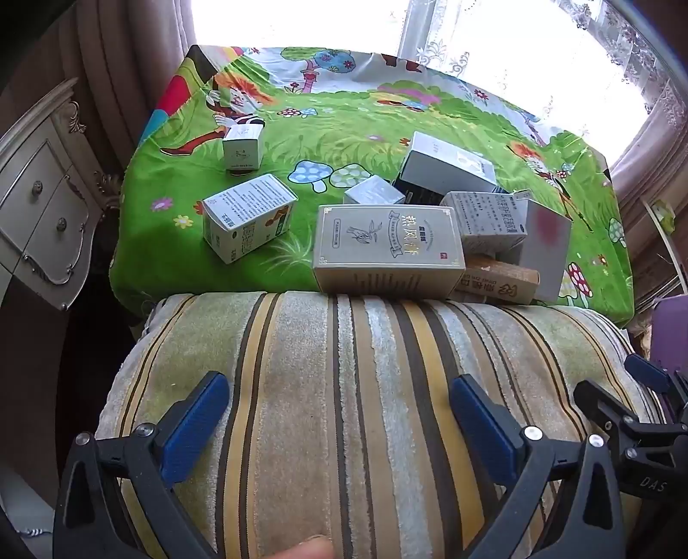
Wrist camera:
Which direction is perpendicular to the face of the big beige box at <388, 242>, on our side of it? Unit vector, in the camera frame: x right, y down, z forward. [-0.08, -0.41, -0.91]
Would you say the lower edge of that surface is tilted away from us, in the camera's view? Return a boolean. false
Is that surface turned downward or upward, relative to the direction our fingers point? up
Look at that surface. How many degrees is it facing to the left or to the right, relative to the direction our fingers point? 8 deg left
